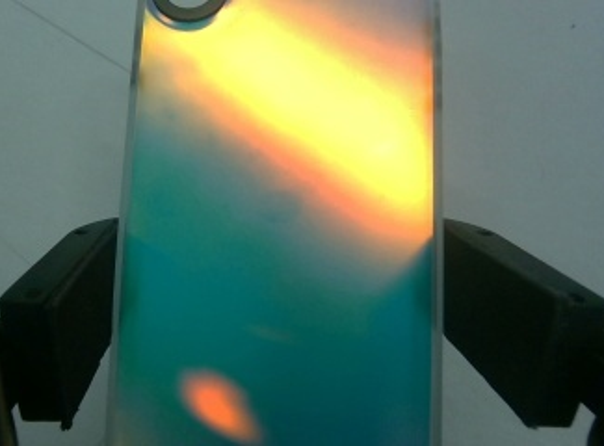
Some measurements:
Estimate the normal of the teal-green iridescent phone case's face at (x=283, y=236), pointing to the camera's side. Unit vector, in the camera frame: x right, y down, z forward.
x=0.14, y=-0.09, z=-0.99
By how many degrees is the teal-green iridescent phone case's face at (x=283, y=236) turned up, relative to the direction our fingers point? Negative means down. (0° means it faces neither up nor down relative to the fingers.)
23
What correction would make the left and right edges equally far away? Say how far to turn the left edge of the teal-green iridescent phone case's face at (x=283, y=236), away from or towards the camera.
turn it away from the camera by 5 deg
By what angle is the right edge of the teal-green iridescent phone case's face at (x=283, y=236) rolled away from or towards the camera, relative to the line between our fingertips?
towards the camera by 2 deg
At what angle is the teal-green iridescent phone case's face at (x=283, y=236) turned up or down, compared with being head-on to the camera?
up by 3 deg
